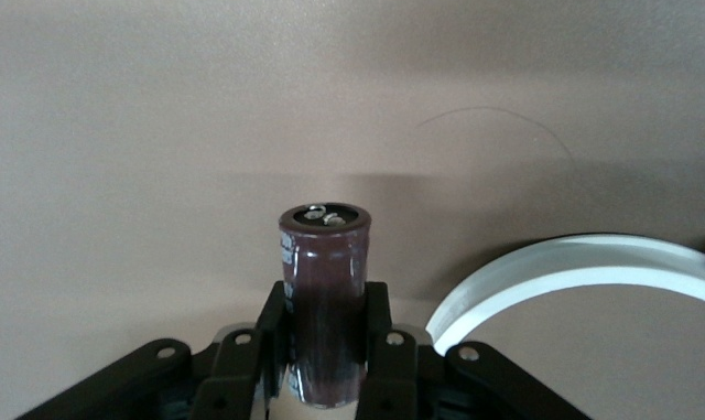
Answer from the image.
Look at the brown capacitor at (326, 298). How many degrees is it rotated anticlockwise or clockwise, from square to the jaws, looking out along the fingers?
0 degrees

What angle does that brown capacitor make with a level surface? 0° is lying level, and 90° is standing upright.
10 degrees

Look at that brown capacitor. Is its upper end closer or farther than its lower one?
closer

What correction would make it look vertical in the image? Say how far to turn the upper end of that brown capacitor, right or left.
turn it right by 2 degrees

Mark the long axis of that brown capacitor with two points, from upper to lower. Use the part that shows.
(323, 203) and (329, 407)

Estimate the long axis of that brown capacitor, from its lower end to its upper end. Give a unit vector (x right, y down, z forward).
x=-0.02, y=-0.97, z=-0.26

